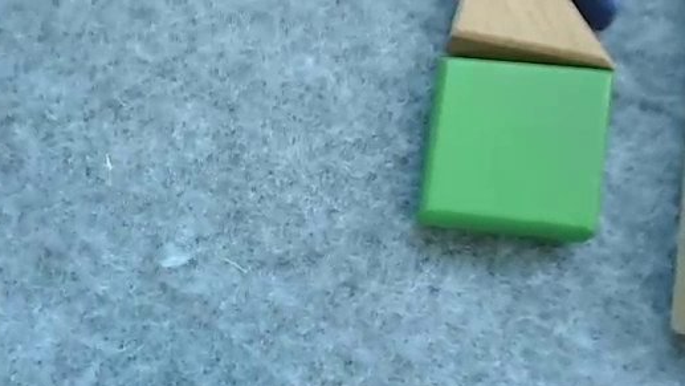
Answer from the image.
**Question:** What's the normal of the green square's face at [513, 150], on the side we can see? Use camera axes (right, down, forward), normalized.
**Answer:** (0.01, -0.30, -0.96)

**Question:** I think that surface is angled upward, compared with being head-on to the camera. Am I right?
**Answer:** yes

